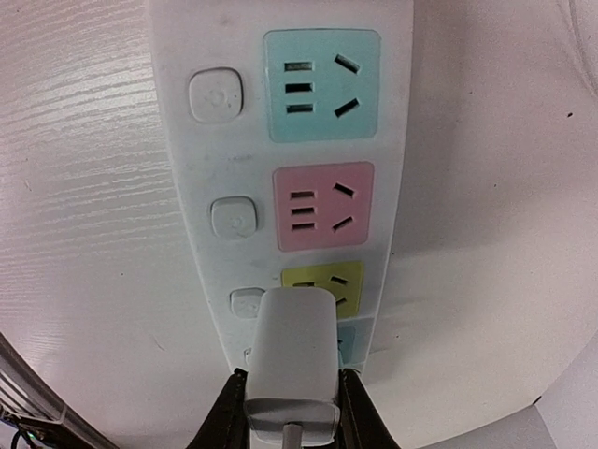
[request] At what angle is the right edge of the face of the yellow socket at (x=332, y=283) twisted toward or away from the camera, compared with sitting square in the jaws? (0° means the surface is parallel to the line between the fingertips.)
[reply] 7° away.
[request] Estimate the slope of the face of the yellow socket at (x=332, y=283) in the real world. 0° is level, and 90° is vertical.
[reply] 1°.
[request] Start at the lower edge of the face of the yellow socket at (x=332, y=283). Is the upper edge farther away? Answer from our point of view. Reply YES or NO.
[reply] NO
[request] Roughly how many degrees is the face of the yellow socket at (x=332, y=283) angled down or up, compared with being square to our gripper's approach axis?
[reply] 6° down.
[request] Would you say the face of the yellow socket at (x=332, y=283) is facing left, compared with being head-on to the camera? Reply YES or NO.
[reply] NO
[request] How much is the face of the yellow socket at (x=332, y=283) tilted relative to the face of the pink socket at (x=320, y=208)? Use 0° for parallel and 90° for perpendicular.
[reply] 1°.
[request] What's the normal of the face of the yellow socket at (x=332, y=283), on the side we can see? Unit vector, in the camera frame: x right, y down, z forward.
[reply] (0.15, 0.52, -0.84)
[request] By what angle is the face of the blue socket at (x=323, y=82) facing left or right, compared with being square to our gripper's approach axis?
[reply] 6° right.
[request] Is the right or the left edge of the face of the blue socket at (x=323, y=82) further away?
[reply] Right.
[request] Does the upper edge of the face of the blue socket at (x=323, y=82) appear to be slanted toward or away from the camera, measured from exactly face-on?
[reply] Toward.
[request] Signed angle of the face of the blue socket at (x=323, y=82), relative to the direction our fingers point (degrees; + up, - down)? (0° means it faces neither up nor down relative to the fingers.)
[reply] -7
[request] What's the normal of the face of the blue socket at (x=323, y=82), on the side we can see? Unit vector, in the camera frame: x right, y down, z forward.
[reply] (0.14, 0.54, -0.83)
